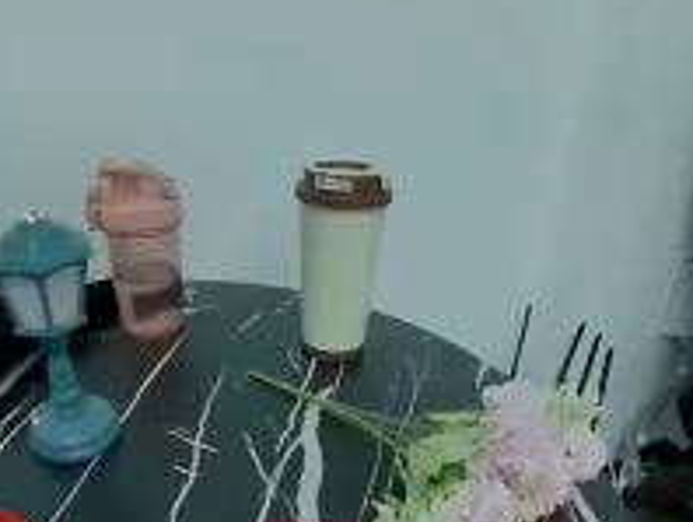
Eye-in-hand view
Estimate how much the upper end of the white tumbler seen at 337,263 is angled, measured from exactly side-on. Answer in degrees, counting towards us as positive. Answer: 27
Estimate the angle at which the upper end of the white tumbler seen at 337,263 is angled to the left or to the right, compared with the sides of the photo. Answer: 3° right
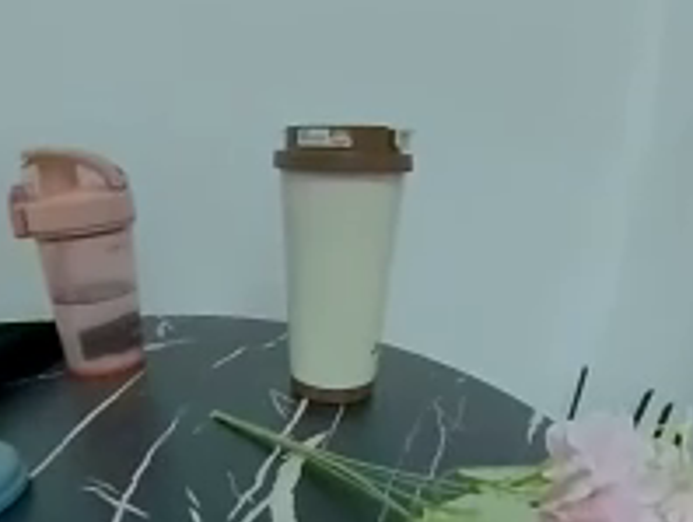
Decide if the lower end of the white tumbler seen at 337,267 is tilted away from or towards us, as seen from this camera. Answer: away
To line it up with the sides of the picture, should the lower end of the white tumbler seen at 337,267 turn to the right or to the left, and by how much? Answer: turn it 3° right
